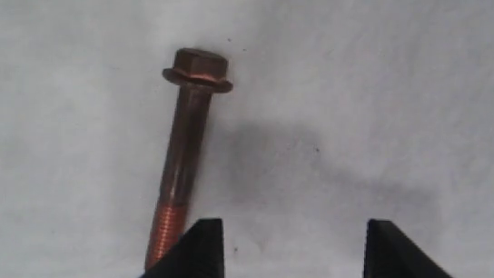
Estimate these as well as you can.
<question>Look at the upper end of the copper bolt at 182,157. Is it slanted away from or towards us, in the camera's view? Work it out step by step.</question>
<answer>Ends: upper 203,50; lower 160,270
Axis, lower to upper (right, down, forward): (0.21, -0.94, -0.28)
Result: Towards us.</answer>
